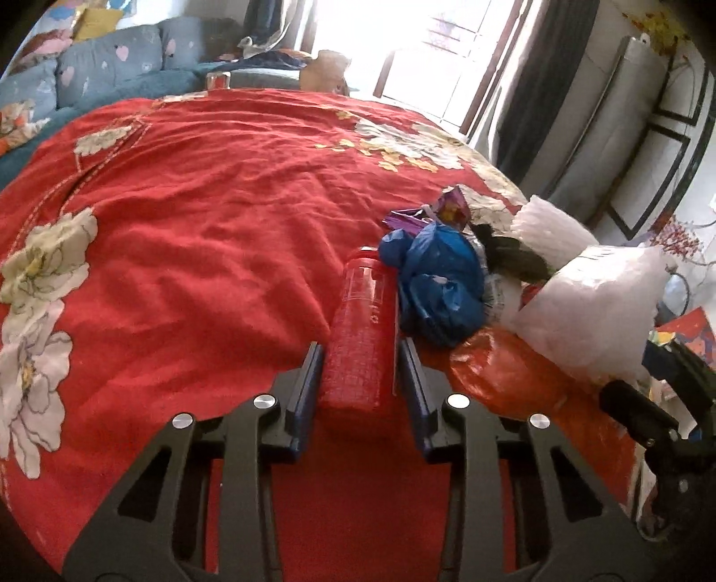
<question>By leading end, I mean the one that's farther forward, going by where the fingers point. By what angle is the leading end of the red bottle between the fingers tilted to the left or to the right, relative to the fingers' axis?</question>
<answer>Right by 7°.</answer>
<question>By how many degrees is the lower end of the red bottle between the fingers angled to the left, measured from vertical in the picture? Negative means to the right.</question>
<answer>7</answer>
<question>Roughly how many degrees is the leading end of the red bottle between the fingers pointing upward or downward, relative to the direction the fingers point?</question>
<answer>Up by 28°.</answer>
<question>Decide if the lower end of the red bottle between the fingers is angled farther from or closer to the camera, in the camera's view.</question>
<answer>Closer.</answer>
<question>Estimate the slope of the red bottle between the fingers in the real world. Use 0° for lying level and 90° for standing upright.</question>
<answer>5°.</answer>
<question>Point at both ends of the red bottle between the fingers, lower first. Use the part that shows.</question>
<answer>(352, 436) and (374, 247)</answer>
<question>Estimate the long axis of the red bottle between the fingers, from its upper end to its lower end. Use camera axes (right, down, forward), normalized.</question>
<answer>[-0.11, 0.69, -0.71]</answer>
